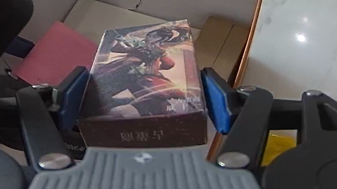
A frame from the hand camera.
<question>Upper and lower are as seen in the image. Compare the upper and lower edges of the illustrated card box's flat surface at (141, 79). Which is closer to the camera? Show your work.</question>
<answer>Normal (right, down, forward): x=-0.10, y=-0.72, z=-0.68
Result: Lower.</answer>
